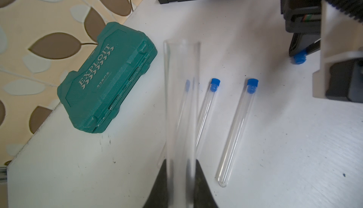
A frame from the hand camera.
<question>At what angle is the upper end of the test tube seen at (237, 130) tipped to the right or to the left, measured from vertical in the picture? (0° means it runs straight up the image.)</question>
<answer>Right by 17 deg.</answer>
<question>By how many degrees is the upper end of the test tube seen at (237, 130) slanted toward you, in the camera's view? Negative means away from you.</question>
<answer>-9</answer>
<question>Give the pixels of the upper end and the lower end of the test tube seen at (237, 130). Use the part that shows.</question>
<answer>(253, 78) and (219, 185)</answer>
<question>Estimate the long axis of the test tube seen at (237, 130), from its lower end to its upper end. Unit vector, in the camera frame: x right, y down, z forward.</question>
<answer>[0.40, -0.90, 0.14]</answer>
